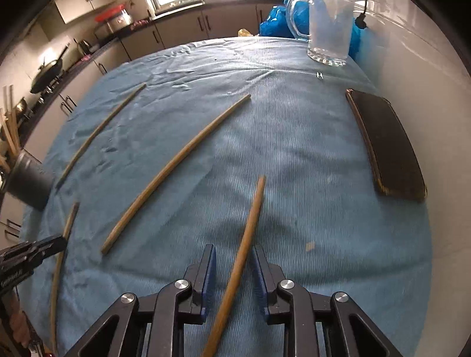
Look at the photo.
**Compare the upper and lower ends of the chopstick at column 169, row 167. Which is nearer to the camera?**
the lower end

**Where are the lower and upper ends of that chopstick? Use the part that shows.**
column 101, row 252 and column 250, row 94

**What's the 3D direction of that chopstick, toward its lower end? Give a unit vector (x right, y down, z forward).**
[-0.62, 0.71, -0.32]

